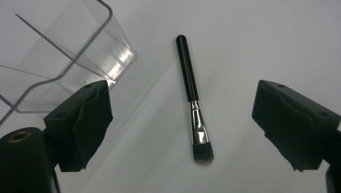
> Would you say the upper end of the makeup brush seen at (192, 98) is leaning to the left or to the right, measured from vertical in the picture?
Left
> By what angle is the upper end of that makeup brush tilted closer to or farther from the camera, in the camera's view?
2° closer
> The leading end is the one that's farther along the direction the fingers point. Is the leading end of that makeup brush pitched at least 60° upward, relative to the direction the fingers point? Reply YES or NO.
YES
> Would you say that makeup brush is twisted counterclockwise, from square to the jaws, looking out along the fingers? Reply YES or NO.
YES
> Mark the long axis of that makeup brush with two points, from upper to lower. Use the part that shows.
(179, 35) and (205, 164)
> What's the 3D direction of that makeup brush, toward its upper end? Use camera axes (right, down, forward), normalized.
x=-0.20, y=-0.98, z=0.01
